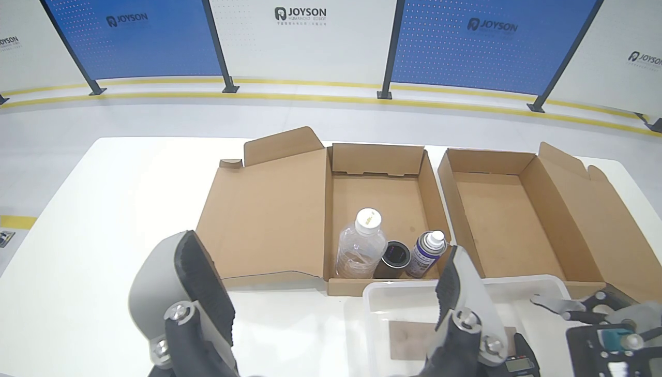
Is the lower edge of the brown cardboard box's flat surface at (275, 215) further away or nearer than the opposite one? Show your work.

Normal (right, down, forward): x=-0.27, y=-0.66, z=-0.70
Result: nearer

